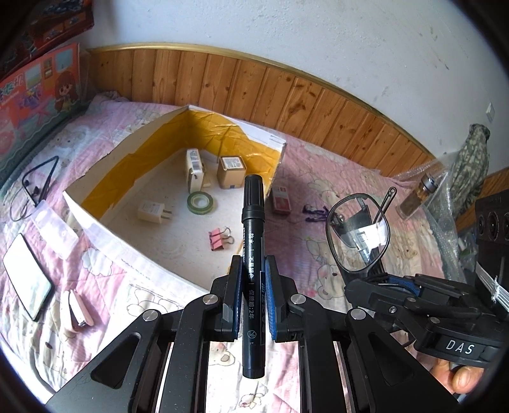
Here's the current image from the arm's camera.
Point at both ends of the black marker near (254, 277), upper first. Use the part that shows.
(254, 174) and (253, 378)
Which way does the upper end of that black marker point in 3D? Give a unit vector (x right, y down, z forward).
(0.00, -0.91, 0.41)
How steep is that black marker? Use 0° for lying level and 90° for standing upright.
16°
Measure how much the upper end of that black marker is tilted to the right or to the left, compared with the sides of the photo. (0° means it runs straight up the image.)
0°
